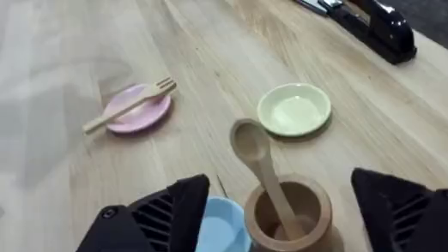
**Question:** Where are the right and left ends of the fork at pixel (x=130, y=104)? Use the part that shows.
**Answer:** (x=173, y=79) and (x=84, y=132)

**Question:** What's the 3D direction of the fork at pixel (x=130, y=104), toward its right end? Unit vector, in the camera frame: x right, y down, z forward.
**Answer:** (0.79, -0.56, 0.25)

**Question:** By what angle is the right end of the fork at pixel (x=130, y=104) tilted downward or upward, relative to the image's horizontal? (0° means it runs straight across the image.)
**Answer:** 31 deg up.

